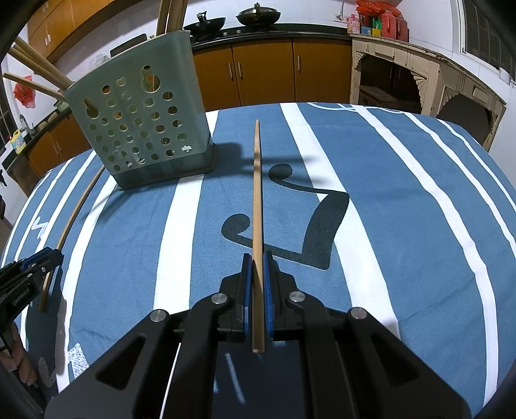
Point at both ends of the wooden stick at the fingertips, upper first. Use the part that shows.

x=257, y=120 and x=258, y=353

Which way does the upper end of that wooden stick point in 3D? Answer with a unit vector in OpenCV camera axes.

x=0.00, y=-0.75, z=0.67

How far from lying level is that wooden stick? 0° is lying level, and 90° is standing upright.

2°

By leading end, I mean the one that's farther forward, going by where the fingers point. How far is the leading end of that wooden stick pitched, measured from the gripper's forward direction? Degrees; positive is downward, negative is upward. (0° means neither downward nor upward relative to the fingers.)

-33

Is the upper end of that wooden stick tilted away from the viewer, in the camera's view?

yes

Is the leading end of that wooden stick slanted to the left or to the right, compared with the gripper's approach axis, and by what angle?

0°

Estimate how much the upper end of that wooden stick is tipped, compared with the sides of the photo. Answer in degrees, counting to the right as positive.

0

